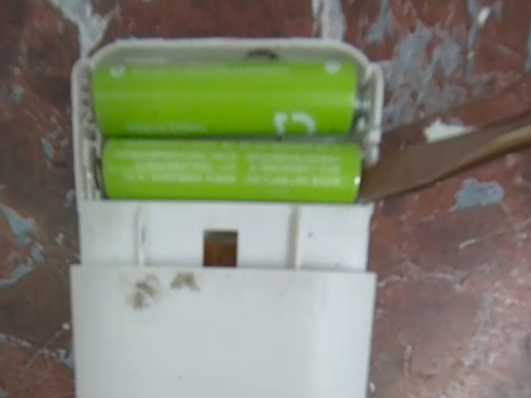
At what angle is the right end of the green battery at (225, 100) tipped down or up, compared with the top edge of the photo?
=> up by 1°
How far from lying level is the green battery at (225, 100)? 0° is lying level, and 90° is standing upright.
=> 0°
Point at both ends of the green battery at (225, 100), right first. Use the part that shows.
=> (358, 96) and (93, 103)
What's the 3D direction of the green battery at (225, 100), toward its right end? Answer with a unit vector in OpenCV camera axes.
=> x=1.00, y=0.01, z=0.03
